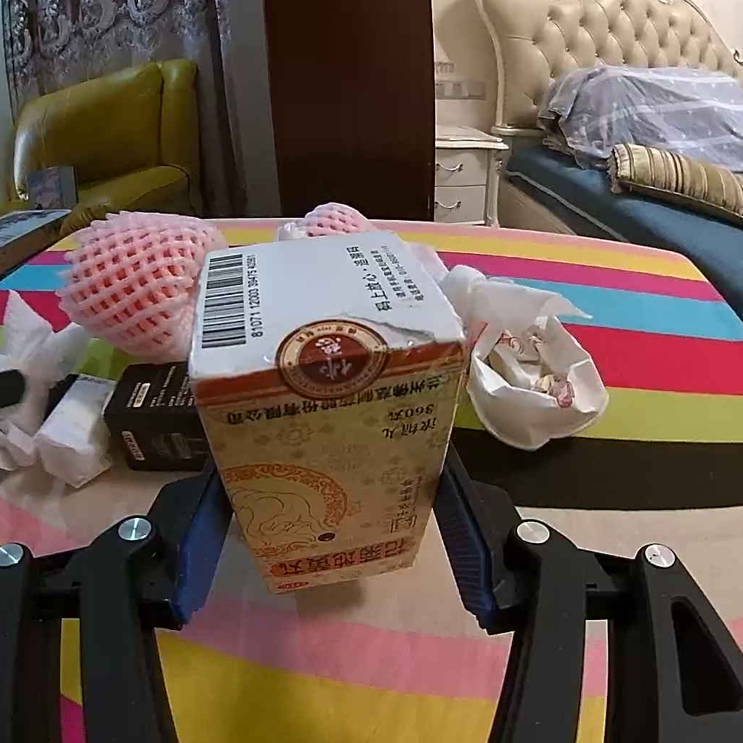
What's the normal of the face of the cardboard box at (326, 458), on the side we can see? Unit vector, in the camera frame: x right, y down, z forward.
(0.25, 0.63, -0.73)
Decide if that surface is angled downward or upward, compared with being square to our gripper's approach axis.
Downward.
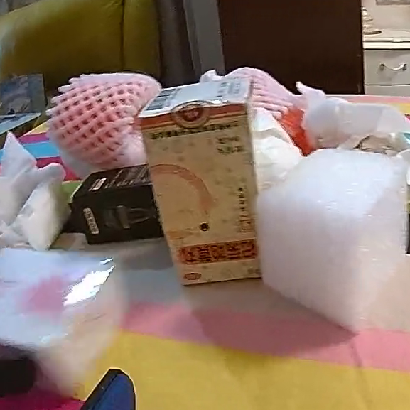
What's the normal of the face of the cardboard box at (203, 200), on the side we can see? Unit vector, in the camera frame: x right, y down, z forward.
(-0.12, 0.48, -0.87)
